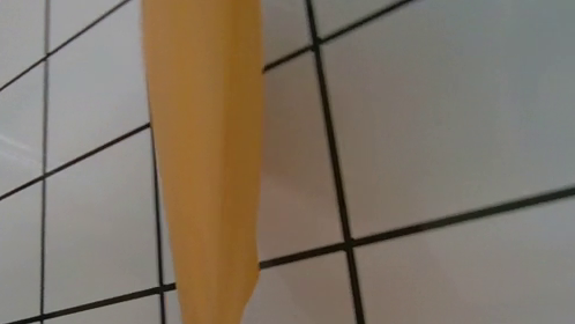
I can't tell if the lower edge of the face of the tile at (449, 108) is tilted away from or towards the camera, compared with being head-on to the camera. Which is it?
towards
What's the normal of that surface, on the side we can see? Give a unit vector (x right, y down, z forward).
x=-0.41, y=-0.37, z=-0.83
